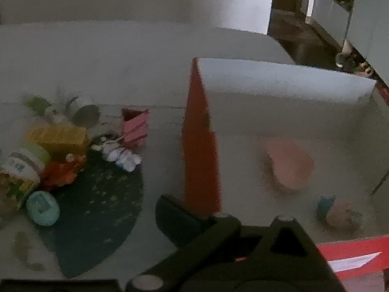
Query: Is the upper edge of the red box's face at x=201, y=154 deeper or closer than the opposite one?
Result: Deeper
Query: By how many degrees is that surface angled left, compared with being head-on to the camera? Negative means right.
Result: 78
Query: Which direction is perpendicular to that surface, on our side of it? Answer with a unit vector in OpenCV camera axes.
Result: (-0.98, -0.07, -0.19)
